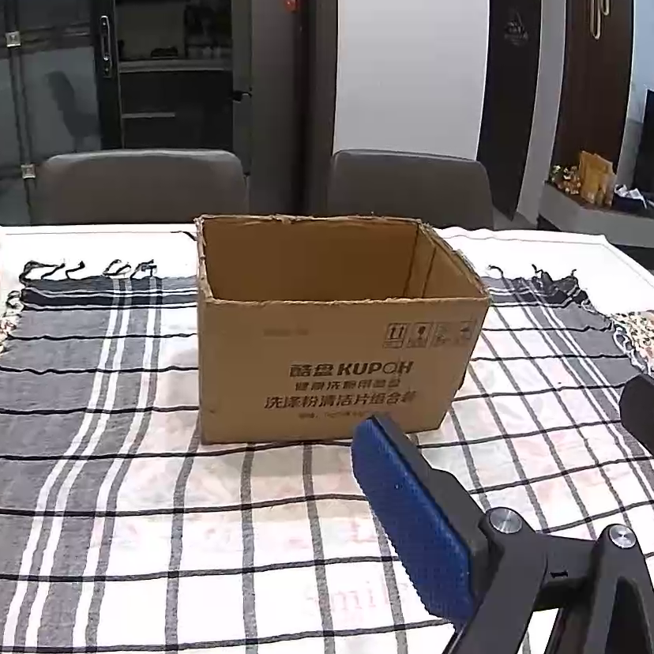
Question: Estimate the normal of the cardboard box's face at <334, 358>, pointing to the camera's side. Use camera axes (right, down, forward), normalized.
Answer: x=0.22, y=0.60, z=-0.77

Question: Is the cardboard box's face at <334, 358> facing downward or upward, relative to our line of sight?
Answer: Downward.

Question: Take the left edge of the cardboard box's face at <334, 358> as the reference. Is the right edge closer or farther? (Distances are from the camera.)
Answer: Farther.

